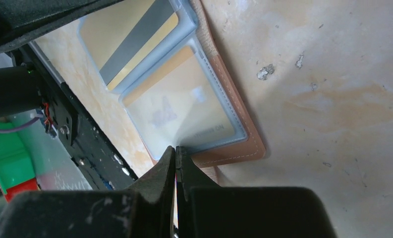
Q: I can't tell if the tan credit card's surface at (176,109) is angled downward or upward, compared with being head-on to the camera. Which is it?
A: Down
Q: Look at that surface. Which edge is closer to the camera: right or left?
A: Right
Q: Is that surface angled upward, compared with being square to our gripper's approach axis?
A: Yes
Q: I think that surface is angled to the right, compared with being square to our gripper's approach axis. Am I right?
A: No
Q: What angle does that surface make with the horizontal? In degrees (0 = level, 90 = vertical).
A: 3 degrees
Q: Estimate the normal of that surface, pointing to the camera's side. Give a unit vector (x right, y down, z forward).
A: [-0.58, 0.34, -0.74]
